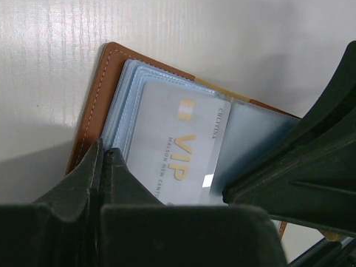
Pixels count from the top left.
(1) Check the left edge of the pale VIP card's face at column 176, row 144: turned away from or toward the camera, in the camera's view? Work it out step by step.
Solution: Normal (right, down, forward): x=0.47, y=0.17, z=-0.86
Result: Toward.
